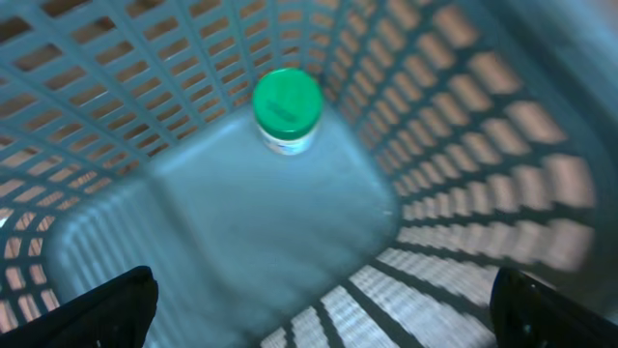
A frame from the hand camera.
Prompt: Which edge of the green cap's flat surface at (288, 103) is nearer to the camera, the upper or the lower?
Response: lower

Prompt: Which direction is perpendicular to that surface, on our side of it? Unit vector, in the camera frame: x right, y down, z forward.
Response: (0.03, -0.18, -0.98)

